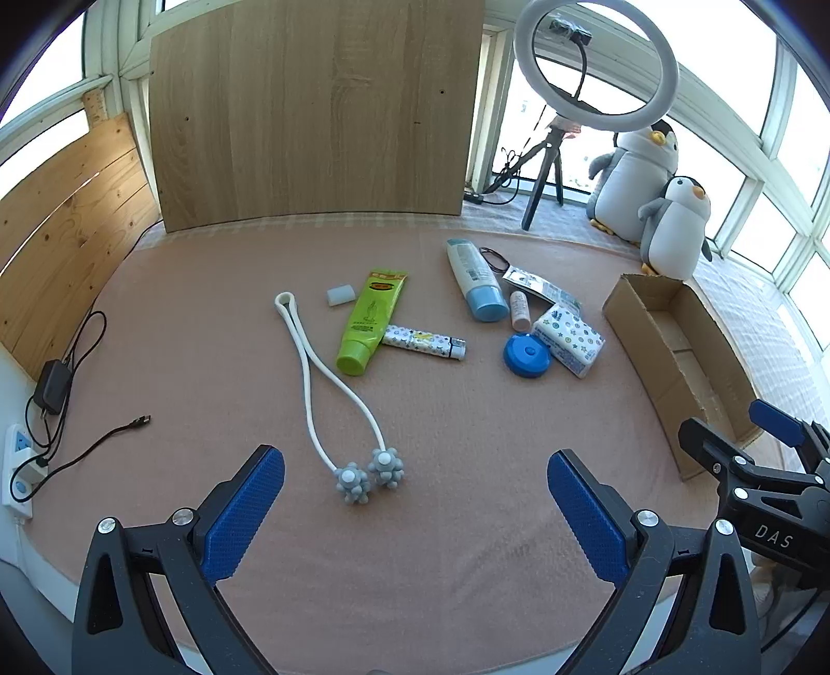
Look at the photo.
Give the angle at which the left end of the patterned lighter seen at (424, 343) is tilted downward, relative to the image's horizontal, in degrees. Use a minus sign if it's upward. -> -12
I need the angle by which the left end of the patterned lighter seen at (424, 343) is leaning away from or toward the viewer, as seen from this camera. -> away by 2°
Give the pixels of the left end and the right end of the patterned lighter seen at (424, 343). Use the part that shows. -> (383, 334) and (466, 352)
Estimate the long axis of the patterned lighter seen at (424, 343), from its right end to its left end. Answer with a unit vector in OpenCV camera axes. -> [-0.98, -0.20, 0.08]
